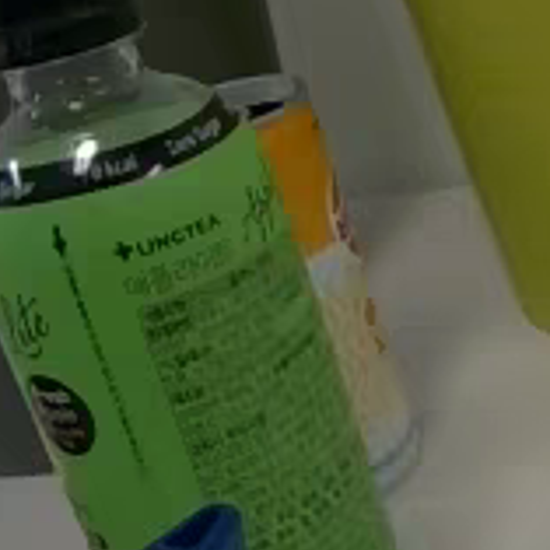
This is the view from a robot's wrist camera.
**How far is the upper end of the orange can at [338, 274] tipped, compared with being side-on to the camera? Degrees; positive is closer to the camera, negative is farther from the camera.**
25

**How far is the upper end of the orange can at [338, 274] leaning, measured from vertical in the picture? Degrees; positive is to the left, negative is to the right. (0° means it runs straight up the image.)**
18

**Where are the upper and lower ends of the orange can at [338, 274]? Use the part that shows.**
[270, 68] and [407, 480]

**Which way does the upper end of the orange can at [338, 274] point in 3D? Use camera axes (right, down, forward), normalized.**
[-0.30, -0.87, -0.39]

